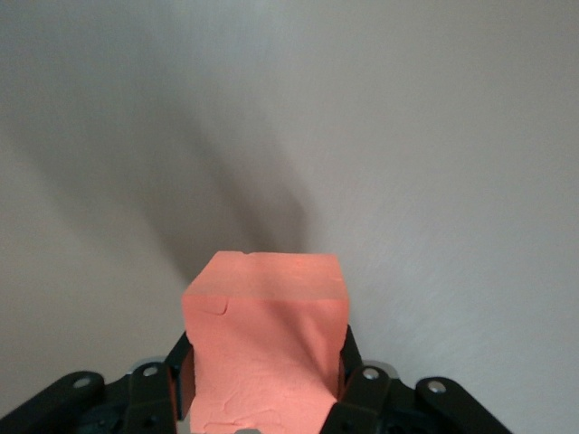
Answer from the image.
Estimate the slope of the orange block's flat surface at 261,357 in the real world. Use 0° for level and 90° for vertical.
1°
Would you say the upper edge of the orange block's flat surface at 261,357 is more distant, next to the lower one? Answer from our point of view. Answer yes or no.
No
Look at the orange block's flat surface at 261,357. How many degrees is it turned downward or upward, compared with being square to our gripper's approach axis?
Downward by 6°
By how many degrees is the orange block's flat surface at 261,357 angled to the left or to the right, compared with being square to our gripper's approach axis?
To the left by 1°
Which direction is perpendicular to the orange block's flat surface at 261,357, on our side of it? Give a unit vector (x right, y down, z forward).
(-0.02, 0.17, -0.98)
